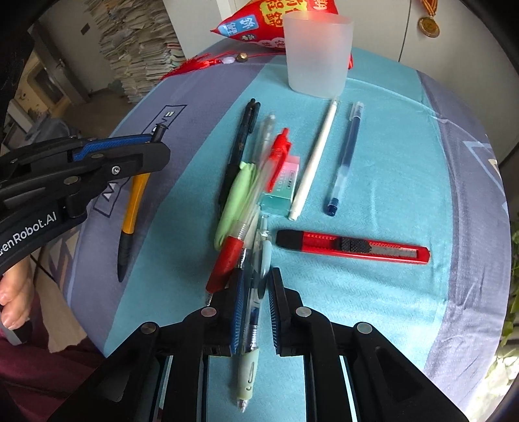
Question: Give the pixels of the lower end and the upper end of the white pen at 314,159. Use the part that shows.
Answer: 291,220 and 335,99

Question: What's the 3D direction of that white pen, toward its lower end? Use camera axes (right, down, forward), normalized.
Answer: (-0.40, 0.85, -0.34)

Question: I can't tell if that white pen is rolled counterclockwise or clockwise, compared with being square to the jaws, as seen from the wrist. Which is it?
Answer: clockwise

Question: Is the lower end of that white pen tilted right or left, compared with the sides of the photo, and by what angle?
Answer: left by 20 deg

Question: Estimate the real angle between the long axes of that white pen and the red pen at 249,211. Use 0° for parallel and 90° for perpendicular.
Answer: 1 deg

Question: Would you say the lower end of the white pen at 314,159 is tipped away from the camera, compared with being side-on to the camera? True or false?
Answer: false

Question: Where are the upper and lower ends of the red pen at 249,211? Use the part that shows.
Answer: 289,129 and 210,294

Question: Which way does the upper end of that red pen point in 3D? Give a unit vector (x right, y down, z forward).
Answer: (0.39, -0.85, 0.35)

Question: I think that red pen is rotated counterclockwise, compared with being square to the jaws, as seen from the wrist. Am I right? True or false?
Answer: false

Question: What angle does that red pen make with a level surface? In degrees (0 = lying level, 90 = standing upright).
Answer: 2 deg

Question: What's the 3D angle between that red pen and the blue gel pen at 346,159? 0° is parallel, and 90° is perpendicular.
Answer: 2 deg

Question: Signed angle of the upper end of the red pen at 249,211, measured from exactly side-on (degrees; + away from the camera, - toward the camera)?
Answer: 24

